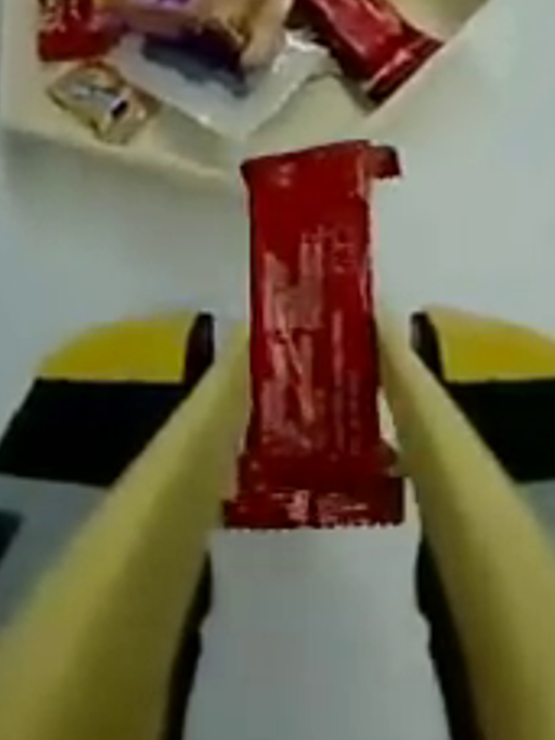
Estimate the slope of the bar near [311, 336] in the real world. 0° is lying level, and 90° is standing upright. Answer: 5 deg
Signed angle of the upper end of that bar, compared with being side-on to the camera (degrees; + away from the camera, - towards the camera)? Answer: 11
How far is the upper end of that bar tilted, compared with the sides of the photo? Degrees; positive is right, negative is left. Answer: -2
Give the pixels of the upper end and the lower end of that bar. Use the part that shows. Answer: [304, 141] and [320, 529]
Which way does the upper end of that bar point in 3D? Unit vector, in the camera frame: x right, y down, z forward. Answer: (-0.02, -0.99, 0.12)
